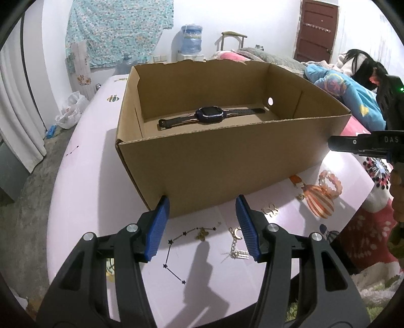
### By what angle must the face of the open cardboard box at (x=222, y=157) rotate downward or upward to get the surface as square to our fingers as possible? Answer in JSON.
{"turn": "up", "degrees": 34}

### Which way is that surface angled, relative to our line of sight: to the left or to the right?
right

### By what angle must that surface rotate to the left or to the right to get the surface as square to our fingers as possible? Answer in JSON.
{"turn": "left", "degrees": 21}

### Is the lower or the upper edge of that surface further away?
the lower edge

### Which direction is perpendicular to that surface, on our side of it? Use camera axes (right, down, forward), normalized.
(0.30, 0.73, -0.61)

